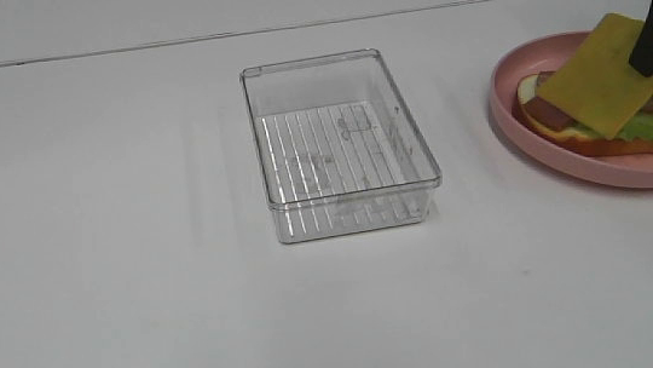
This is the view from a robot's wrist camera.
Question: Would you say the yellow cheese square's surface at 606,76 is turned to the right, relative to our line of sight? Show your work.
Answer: Normal (right, down, forward): x=-0.63, y=0.00, z=-0.77
Result: no

